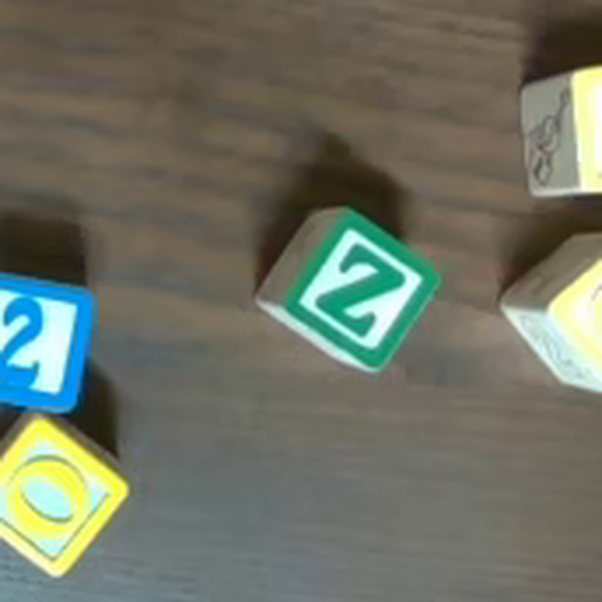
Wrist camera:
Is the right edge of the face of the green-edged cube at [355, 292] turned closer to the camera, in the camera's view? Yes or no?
no

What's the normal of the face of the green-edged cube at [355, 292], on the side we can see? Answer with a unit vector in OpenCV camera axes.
(0.24, 0.06, -0.97)

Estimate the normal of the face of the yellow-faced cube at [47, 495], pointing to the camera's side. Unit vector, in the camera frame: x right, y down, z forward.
(0.24, 0.06, -0.97)

